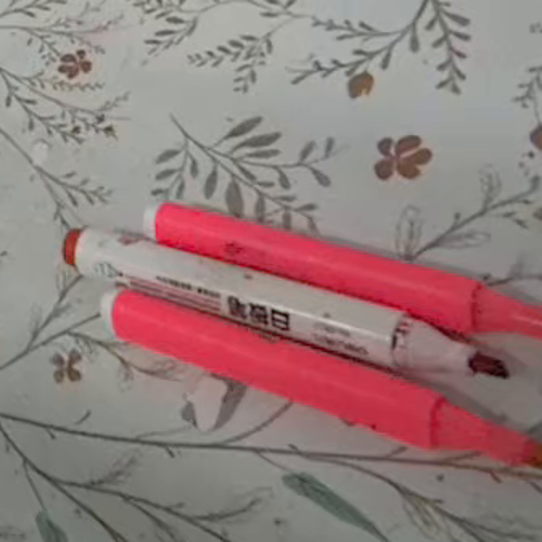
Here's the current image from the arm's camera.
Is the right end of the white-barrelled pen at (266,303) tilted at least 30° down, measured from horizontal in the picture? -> no
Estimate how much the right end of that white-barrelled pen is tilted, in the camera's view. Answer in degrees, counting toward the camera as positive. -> 22
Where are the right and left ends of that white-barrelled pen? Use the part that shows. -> (508,376) and (64,241)
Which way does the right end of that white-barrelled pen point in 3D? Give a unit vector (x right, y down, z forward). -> [0.90, 0.21, -0.37]
